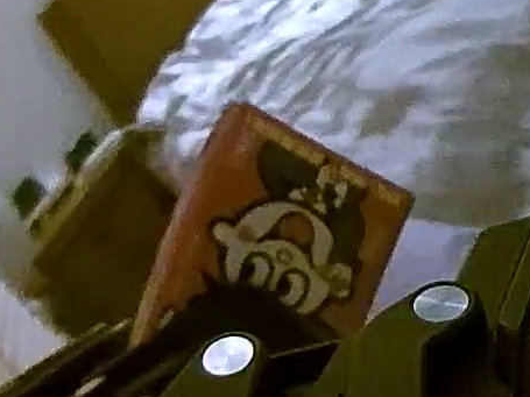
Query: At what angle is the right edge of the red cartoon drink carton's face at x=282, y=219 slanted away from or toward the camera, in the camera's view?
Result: Toward by 3°.
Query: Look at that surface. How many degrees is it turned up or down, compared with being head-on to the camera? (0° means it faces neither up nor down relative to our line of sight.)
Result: Up by 4°.
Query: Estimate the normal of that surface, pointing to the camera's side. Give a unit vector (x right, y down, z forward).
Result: (-0.07, -0.10, -0.99)
